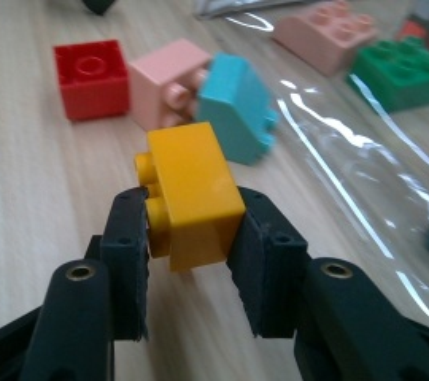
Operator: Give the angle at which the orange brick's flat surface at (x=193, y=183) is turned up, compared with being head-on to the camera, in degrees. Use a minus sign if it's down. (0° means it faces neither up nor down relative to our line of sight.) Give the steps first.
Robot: Normal (right, down, forward): (0.12, -0.51, -0.85)
Result: 32
